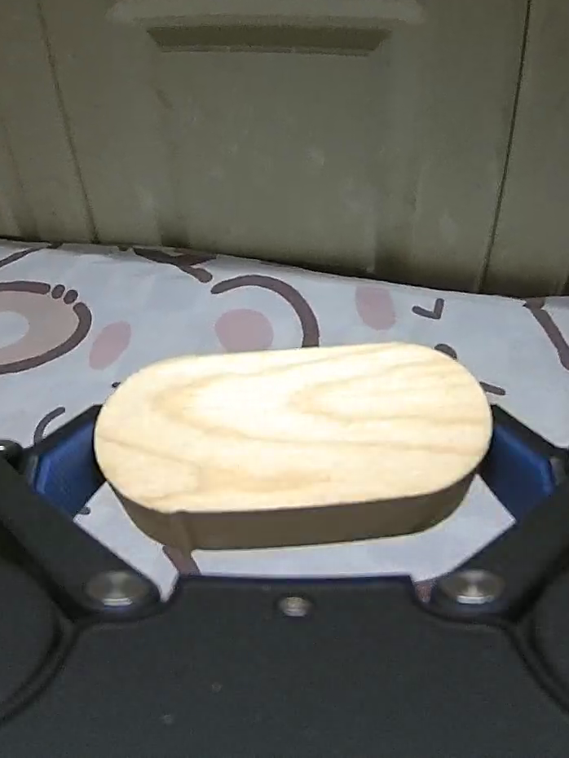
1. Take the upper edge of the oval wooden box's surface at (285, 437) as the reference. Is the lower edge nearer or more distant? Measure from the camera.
nearer
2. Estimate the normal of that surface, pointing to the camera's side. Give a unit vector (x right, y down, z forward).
x=-0.04, y=-0.67, z=-0.74
